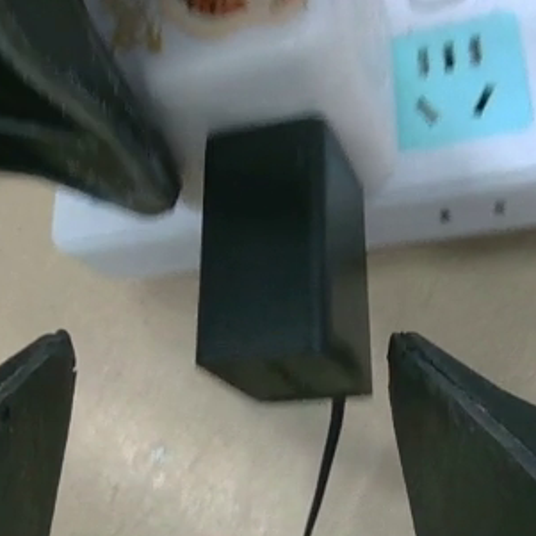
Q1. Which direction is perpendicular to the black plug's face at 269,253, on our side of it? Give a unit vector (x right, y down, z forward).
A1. (-0.31, -0.35, -0.88)

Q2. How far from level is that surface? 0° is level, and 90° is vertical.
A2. 13 deg.

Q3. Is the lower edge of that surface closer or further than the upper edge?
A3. Closer.

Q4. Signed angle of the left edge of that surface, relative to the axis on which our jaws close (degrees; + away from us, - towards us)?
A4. 20

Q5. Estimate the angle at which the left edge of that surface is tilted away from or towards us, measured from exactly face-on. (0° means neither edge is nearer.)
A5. Away by 19 deg.

